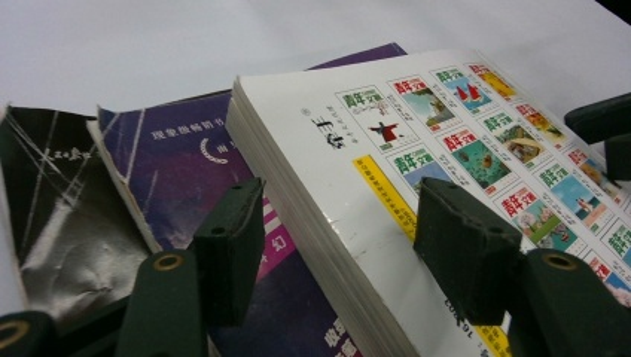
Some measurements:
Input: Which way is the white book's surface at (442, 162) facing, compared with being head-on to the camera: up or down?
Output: up
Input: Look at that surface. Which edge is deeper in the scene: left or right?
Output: right
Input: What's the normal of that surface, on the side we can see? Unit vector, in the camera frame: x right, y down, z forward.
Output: x=0.30, y=-0.54, z=-0.79
